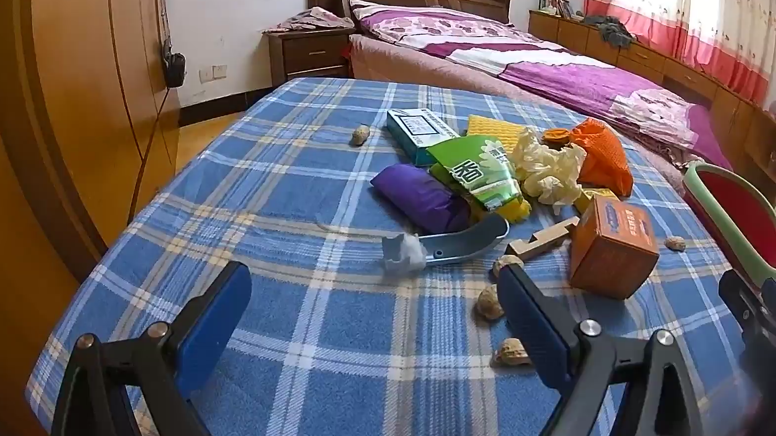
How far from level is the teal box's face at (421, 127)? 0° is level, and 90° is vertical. 1°
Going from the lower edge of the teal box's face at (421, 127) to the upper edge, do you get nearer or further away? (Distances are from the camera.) further away
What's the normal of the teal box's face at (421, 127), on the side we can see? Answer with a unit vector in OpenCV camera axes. [0.05, -0.76, -0.65]
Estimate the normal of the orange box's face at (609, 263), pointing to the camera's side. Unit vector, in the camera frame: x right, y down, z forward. [-0.46, 0.56, -0.69]
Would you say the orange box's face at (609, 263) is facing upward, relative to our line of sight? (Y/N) N
